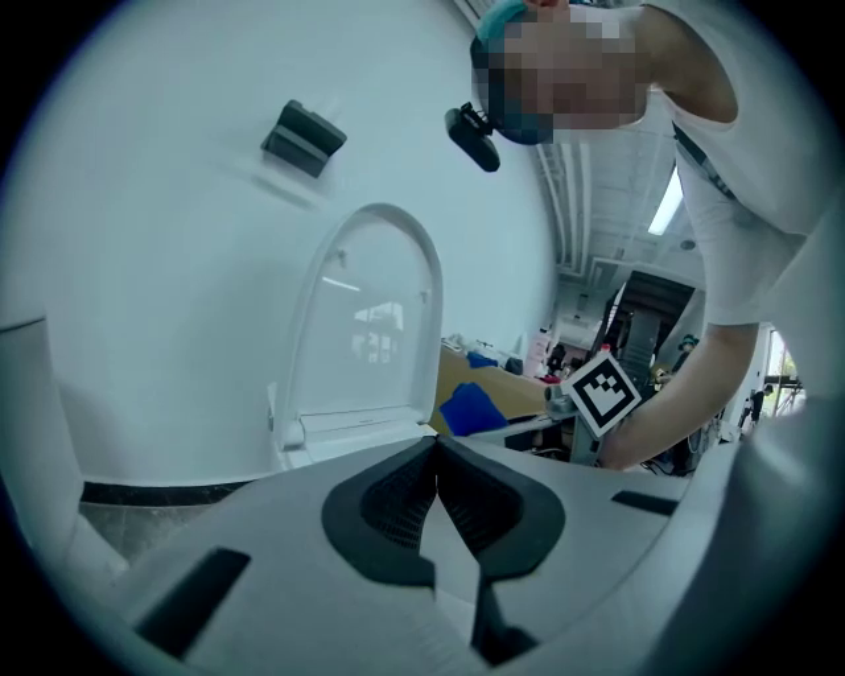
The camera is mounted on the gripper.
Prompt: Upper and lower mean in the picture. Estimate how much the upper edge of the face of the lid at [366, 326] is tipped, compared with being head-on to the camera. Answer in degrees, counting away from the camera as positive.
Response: -5

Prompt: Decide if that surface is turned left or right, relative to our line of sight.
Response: right

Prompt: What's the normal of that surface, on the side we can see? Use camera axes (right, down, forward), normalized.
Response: (0.73, 0.11, -0.67)

